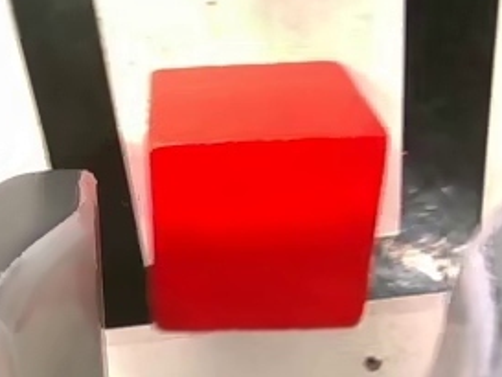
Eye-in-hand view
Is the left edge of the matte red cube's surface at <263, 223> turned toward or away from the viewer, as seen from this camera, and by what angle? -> 8° toward the viewer
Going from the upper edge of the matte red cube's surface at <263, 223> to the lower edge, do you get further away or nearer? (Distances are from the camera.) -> further away
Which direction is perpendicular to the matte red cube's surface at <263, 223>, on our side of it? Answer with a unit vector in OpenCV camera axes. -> x=0.11, y=0.45, z=-0.89
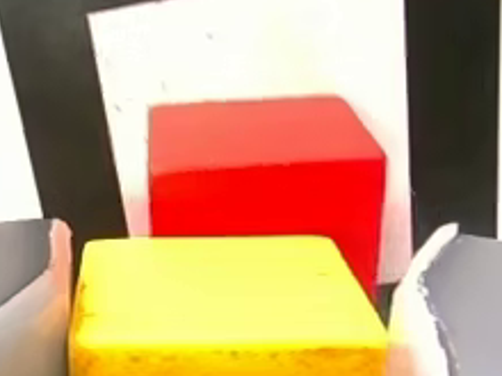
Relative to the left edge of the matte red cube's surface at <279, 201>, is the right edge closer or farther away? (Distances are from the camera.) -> farther away
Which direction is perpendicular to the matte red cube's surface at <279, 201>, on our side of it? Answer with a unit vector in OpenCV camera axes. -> x=0.13, y=0.30, z=-0.95
